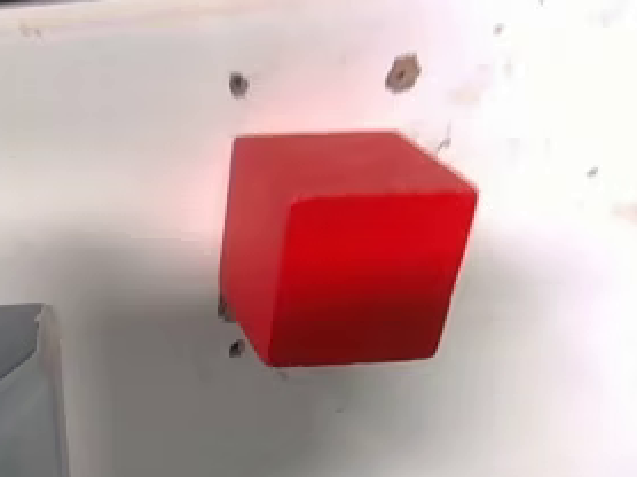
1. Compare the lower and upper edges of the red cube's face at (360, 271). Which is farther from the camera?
The lower edge.
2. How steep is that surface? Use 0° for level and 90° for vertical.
1 degree.
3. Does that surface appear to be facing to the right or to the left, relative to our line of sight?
To the right.
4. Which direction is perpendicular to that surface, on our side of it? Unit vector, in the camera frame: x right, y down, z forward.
x=0.33, y=0.40, z=-0.85
